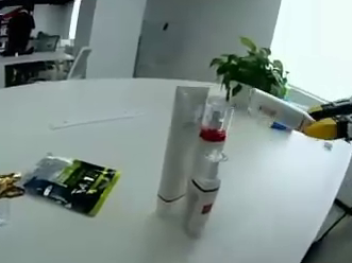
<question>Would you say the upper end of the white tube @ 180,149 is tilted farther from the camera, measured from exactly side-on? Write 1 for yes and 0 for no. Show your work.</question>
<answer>Ends: upper 194,84; lower 166,215
Axis, lower to upper (right, down, forward): x=0.18, y=-0.92, z=-0.36
Result: 0</answer>
